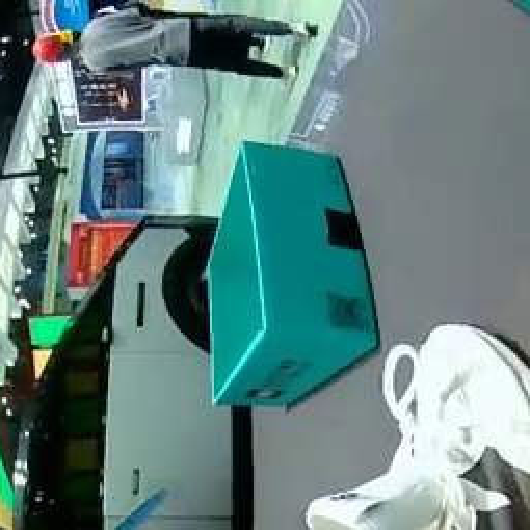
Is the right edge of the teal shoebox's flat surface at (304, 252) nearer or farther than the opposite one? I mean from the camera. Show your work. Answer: Normal (right, down, forward): (0.26, -0.50, -0.83)
Result: Farther.
